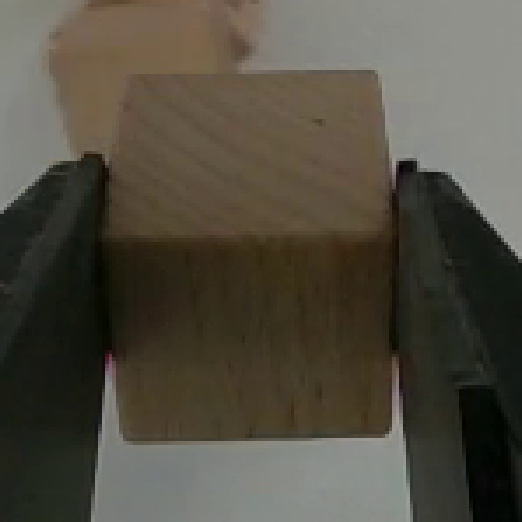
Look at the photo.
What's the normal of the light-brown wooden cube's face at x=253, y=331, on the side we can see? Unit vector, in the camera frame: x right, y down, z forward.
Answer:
(-0.03, 0.65, -0.76)
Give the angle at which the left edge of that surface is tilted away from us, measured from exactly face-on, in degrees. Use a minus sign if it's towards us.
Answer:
3
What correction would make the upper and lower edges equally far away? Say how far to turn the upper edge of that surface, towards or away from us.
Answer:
Turn it 43° away from us.
